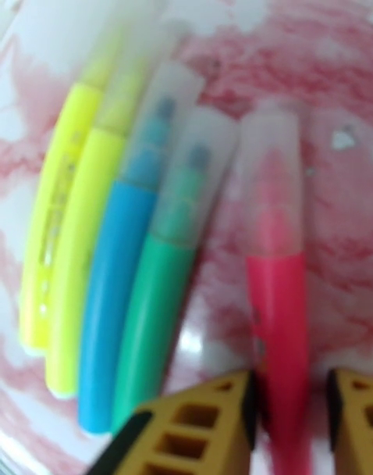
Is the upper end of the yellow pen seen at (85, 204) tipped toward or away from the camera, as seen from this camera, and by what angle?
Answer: Toward by 10°.
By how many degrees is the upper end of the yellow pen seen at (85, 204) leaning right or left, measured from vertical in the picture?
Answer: Right by 15°.
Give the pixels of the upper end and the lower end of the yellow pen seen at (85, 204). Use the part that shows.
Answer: (162, 22) and (62, 398)
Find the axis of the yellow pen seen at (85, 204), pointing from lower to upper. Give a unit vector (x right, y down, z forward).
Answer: x=0.29, y=-0.95, z=-0.13
